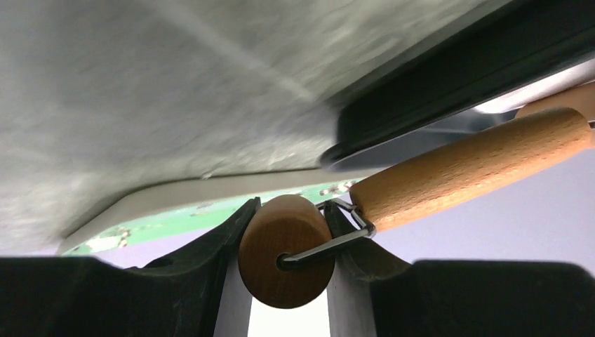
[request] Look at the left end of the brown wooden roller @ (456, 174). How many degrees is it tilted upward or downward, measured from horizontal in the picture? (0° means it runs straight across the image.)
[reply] 22 degrees downward
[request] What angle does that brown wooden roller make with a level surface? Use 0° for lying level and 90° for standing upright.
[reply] 7 degrees
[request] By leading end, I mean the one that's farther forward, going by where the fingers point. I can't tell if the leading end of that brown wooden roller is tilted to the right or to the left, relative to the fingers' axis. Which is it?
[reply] to the right
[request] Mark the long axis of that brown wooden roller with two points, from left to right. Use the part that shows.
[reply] (358, 215) and (587, 121)
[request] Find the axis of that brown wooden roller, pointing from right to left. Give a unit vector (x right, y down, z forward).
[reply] [-0.92, 0.38, 0.04]
